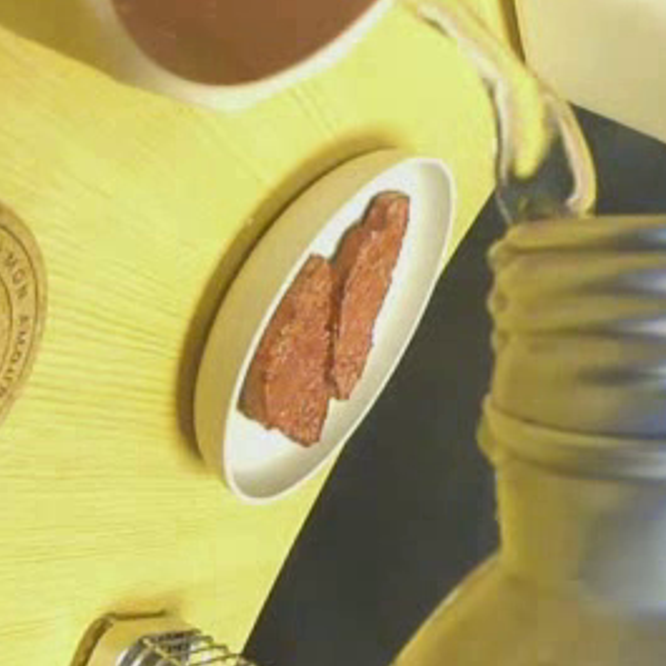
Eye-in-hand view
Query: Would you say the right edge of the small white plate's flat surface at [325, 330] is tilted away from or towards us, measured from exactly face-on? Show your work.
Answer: Normal (right, down, forward): [0.84, 0.38, -0.39]
Result: away from us
